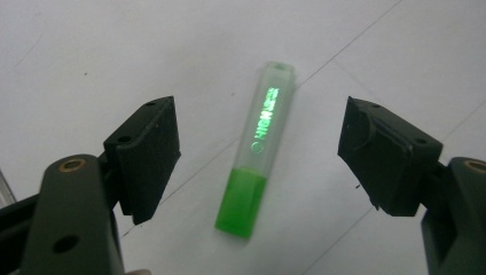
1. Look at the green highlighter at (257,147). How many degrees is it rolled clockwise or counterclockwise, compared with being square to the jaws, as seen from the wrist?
clockwise by 19°
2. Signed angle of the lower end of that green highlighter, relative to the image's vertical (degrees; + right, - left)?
-17
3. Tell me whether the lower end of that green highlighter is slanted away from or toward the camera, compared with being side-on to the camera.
toward
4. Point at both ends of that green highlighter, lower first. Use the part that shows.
(231,233) and (283,63)
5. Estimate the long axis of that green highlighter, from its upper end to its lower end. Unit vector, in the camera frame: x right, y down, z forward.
x=-0.30, y=0.94, z=-0.16
